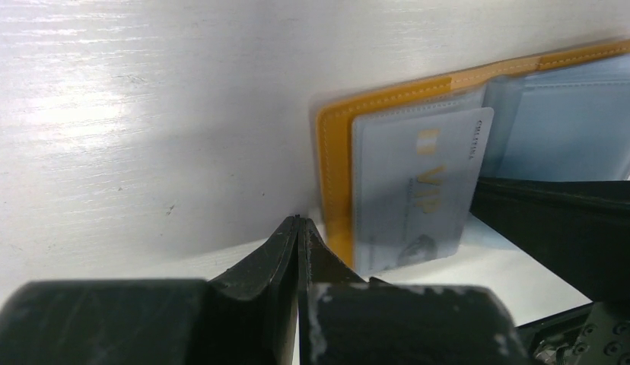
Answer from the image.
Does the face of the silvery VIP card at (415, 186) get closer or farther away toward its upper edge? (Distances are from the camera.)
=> Closer
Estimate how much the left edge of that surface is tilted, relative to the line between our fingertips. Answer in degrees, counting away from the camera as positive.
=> -10
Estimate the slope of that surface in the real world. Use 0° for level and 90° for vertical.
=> 8 degrees
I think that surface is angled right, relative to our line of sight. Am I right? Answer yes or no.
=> Yes
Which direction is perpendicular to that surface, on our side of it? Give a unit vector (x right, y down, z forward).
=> [0.17, 0.53, -0.83]
